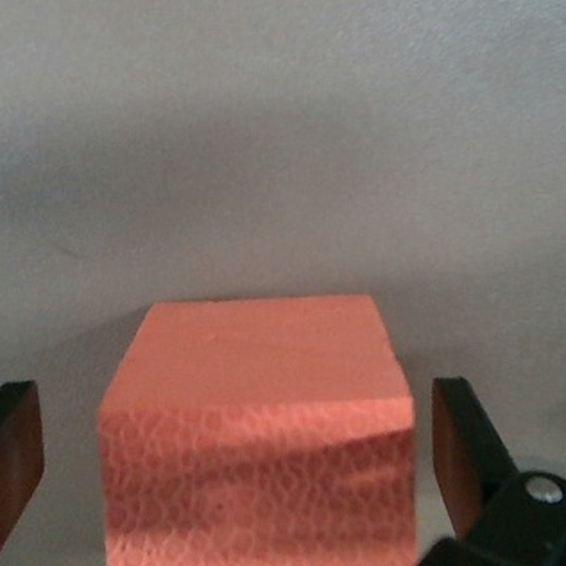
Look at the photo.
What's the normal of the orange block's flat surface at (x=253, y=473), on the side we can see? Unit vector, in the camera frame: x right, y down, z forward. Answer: (-0.01, 0.23, -0.97)
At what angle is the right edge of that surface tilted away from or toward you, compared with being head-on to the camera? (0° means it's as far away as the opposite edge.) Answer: toward me by 3°
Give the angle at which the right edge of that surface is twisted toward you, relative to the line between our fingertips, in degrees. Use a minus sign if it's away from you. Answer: 1
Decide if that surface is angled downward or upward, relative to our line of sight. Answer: downward
